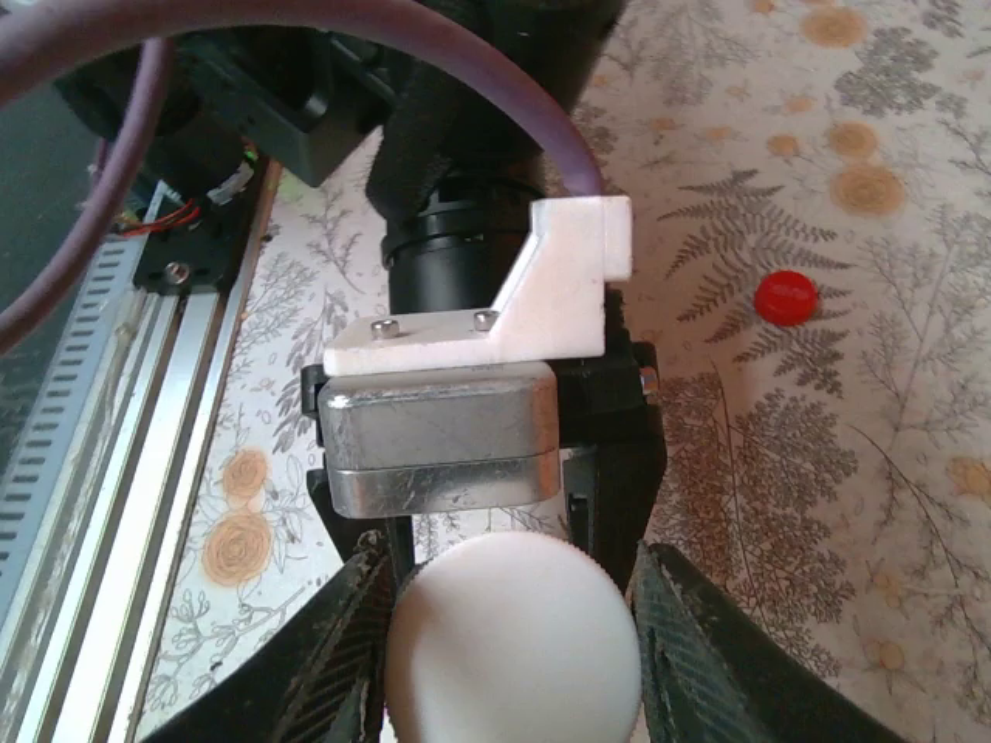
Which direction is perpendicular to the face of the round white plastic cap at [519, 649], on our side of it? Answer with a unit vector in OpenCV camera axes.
(-0.02, -0.32, -0.95)

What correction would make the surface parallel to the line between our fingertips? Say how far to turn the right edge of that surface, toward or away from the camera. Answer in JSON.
{"turn": "none", "degrees": 0}

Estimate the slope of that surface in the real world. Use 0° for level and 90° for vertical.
11°

